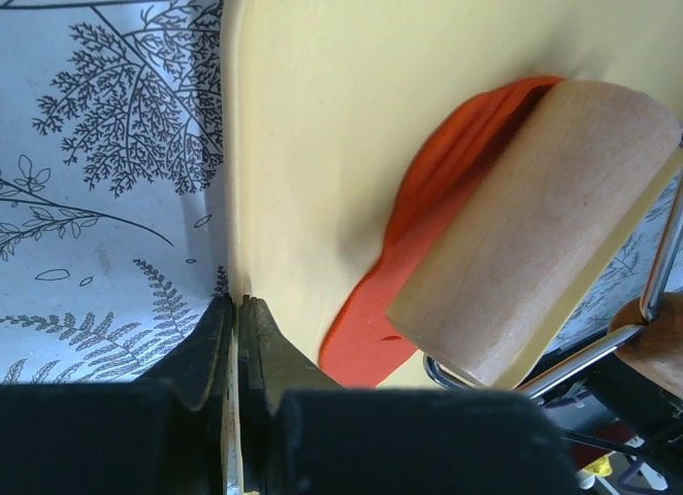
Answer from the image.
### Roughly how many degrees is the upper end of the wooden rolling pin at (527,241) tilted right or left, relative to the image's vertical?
36 deg right

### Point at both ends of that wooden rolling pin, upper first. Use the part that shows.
(635,91) and (439,362)

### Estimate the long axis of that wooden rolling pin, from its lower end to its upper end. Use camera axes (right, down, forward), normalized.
(0.54, -0.84, -0.03)

